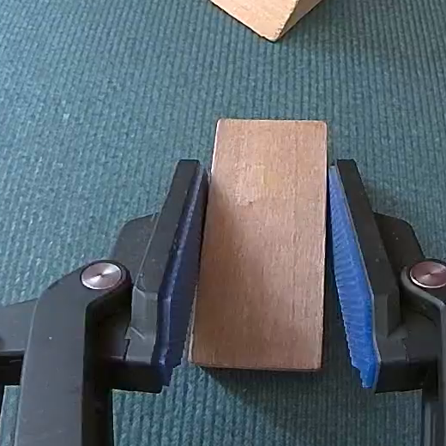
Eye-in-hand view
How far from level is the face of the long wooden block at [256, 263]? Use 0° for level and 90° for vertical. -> 6 degrees.
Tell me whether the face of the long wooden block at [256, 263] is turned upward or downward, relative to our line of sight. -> Up.
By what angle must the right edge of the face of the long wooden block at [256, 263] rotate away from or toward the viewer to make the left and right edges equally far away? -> Turn it 1 degree away from the viewer.
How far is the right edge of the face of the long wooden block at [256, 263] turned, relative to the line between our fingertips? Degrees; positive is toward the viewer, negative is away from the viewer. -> 0
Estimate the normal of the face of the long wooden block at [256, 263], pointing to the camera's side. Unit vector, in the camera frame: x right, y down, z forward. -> x=-0.07, y=-0.26, z=-0.96
